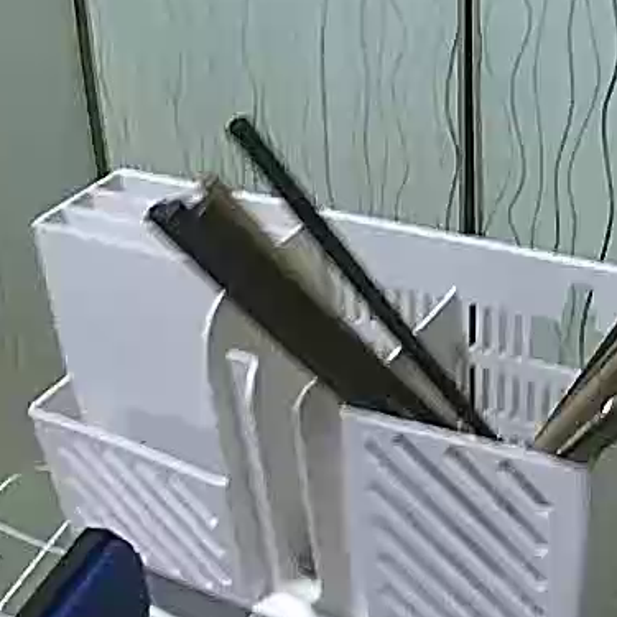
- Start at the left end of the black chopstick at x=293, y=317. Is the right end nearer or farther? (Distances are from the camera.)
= farther
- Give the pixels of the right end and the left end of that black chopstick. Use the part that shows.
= x=427, y=434 and x=162, y=197
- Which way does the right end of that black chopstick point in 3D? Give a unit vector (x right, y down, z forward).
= (0.65, 0.59, 0.47)
